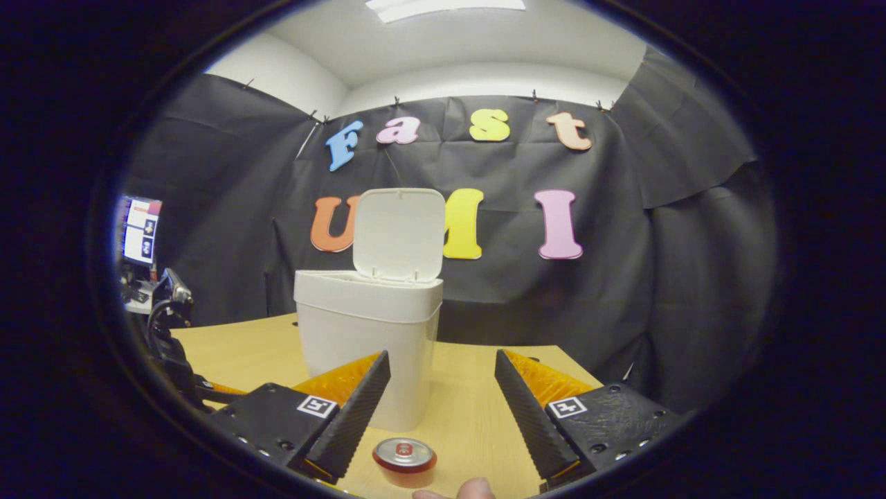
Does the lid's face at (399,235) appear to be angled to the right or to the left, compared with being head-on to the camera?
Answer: left
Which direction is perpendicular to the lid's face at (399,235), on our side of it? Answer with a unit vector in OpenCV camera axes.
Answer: (-0.11, 0.02, -0.99)
